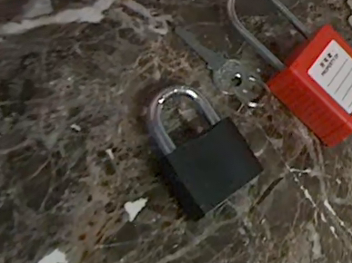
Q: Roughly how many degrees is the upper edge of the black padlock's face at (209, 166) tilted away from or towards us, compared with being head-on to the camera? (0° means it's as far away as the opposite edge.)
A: 20° away
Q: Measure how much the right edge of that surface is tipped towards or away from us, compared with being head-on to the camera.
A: 31° away
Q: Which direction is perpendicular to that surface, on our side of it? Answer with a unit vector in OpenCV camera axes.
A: [0.46, -0.33, -0.83]
